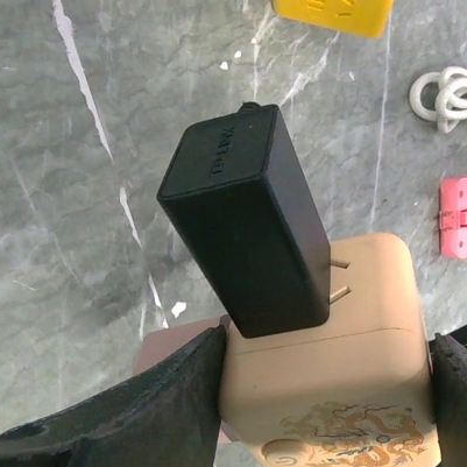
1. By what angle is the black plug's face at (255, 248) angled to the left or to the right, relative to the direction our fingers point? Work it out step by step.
Normal (right, down, forward): [-0.12, 0.59, -0.80]
Fingers: [0.16, -0.71, 0.68]
Result: to the right by 4°
